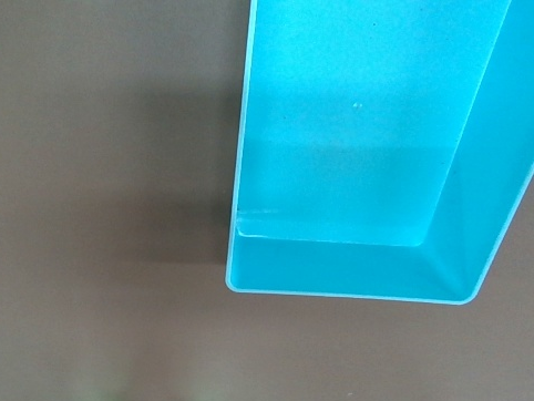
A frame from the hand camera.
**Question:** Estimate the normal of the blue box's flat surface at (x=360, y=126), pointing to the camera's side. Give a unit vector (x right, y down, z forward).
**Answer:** x=0.10, y=0.37, z=-0.92

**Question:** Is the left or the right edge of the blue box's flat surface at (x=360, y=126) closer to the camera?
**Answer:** Left.

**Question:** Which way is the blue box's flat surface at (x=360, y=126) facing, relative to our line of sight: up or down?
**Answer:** Down.

